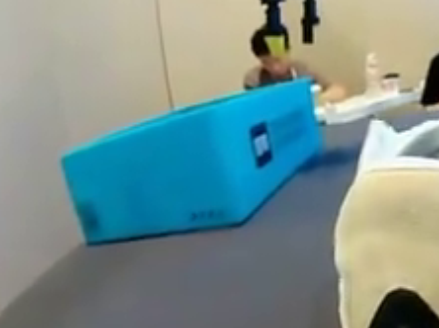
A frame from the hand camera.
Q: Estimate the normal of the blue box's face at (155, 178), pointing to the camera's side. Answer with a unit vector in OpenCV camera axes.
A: [-0.46, 0.31, -0.83]
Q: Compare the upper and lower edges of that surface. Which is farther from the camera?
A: lower
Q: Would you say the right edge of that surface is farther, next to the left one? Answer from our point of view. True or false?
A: false
